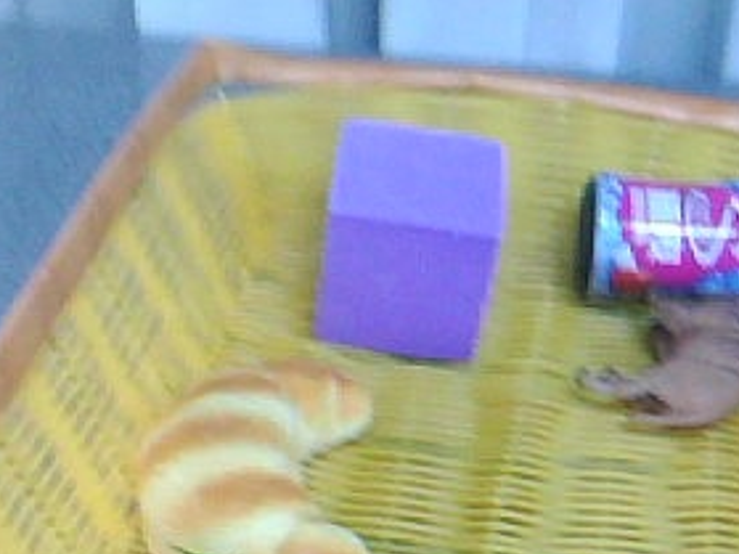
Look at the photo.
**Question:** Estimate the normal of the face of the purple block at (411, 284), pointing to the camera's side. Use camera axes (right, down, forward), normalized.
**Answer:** x=-0.09, y=0.57, z=-0.81

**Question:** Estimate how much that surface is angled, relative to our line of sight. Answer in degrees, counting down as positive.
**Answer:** 35

